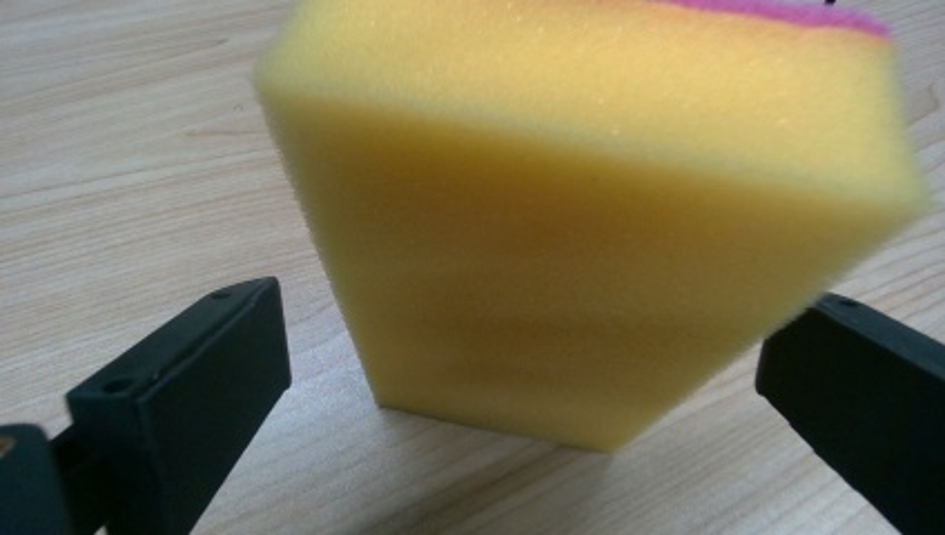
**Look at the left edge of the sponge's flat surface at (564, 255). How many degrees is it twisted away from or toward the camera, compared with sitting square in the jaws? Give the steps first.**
Normal (right, down, forward): (-0.20, 0.81, -0.55)
Line between the fingertips: (1.00, 0.00, 0.00)
Result: away by 11 deg

